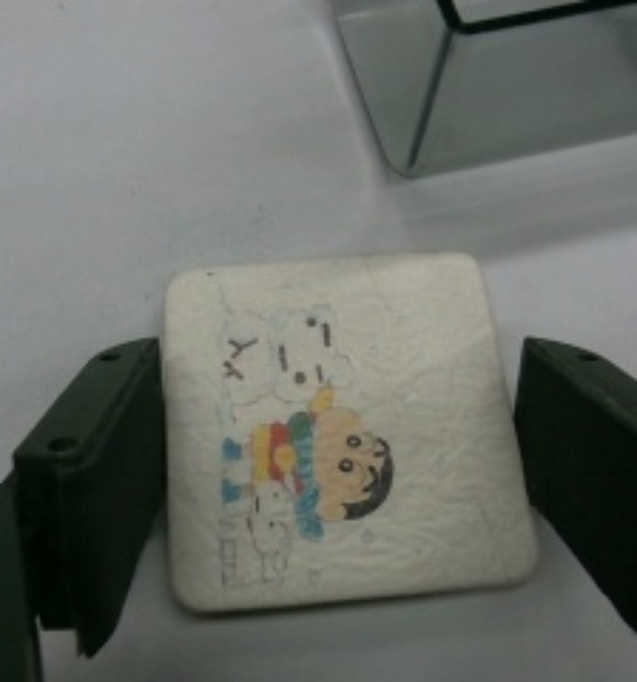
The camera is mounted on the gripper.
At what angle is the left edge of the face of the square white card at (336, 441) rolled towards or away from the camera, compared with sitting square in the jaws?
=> 1 degree towards.
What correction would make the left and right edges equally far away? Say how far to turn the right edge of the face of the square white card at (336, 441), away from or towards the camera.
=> Turn it 5 degrees towards the camera.
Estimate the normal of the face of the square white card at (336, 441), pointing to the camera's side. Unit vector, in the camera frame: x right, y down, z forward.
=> x=0.06, y=-0.30, z=-0.95
